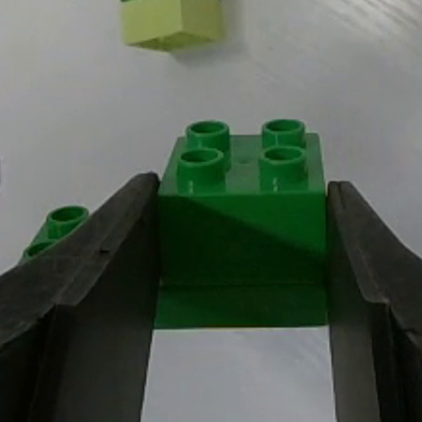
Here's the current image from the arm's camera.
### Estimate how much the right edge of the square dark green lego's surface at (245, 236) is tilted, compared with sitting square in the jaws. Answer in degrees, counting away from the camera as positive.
-1

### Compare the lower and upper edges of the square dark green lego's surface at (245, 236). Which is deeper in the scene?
lower

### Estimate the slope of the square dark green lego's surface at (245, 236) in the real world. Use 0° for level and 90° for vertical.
33 deg

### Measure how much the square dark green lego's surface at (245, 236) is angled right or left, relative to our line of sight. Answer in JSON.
{"direction": "left", "degrees": 4}

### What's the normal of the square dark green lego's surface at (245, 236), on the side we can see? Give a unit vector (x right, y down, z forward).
(-0.11, 0.41, -0.91)

